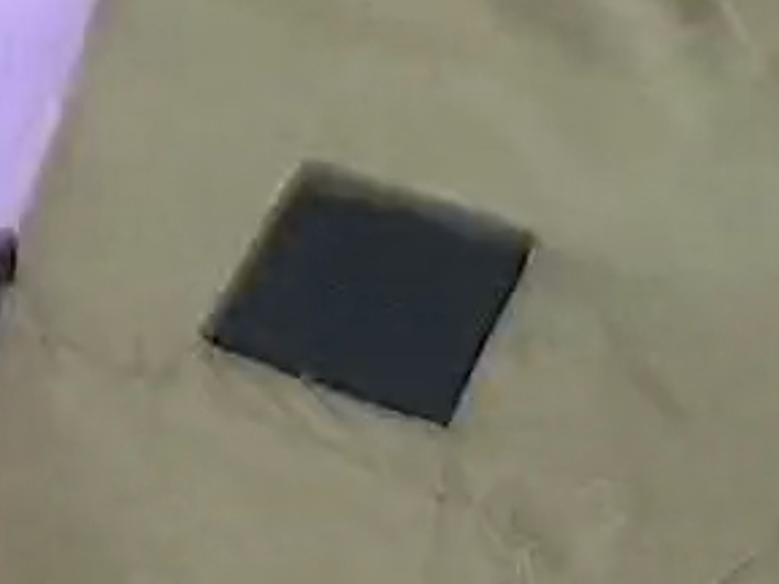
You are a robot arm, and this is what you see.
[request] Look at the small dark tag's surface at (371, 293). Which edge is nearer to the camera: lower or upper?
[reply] Lower.
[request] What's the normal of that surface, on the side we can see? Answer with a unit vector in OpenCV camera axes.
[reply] (0.07, -0.68, -0.73)
